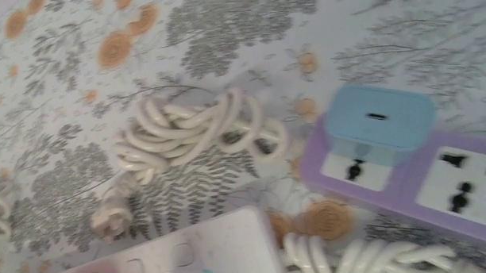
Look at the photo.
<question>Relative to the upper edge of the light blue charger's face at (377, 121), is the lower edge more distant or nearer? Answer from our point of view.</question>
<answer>Nearer</answer>
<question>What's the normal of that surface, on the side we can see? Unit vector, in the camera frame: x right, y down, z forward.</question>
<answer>[-0.26, -0.24, -0.94]</answer>
